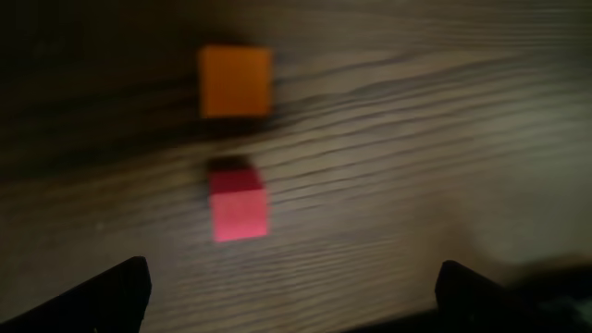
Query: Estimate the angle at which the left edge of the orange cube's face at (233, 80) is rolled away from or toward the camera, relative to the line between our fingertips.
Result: toward the camera by 18 degrees
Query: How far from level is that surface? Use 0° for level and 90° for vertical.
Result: 4 degrees
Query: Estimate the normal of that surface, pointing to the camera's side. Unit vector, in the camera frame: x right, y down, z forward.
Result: (0.27, 0.31, -0.91)
